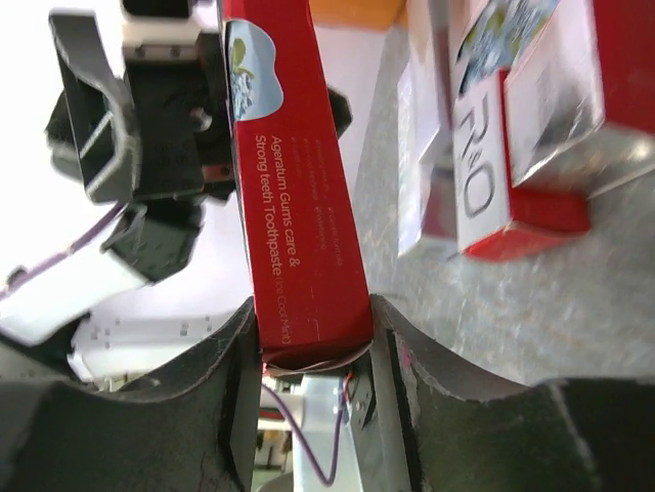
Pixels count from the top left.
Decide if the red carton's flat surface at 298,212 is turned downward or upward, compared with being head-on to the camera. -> up
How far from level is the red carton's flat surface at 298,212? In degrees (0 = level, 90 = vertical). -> 88°
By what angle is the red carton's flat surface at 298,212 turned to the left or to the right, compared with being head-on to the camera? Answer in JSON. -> {"direction": "right", "degrees": 6}
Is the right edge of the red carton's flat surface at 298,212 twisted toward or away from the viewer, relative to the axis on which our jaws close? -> away
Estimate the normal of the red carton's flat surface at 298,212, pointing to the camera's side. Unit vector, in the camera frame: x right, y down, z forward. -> x=0.16, y=-0.34, z=-0.93
